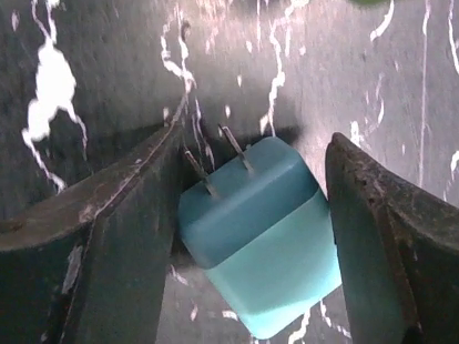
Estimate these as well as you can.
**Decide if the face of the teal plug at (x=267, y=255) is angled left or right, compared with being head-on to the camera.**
Right

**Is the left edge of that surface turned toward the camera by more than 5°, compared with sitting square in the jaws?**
Yes

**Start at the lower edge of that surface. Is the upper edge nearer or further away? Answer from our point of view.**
Nearer

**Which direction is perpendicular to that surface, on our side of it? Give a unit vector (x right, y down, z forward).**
[0.25, 0.32, -0.91]

